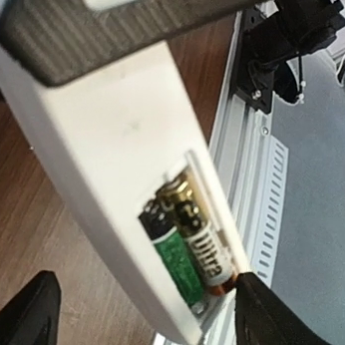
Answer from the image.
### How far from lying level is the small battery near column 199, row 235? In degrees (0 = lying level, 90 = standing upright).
17 deg

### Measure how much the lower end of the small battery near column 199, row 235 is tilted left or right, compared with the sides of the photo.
right by 28 deg

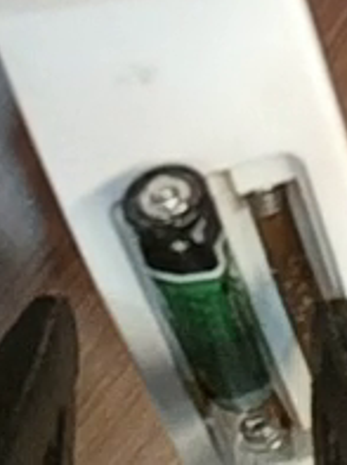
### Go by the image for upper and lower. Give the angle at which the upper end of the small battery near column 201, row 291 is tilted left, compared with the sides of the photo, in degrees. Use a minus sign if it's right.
22

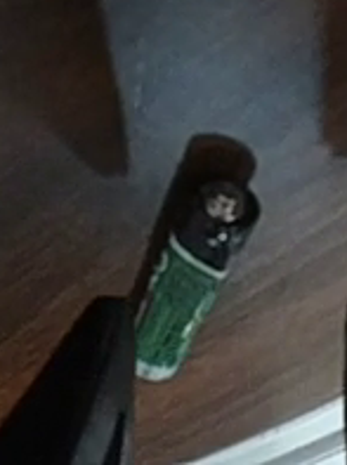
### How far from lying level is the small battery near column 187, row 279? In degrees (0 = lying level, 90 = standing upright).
5 deg

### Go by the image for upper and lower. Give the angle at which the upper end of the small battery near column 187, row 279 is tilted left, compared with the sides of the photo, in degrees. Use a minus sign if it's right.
-25

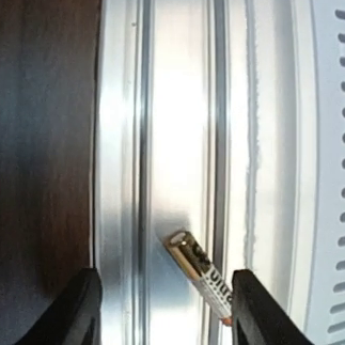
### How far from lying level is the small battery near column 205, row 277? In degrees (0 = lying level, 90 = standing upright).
4 deg

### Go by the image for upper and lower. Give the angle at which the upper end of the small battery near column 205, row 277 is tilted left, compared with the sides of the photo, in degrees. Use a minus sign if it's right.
34

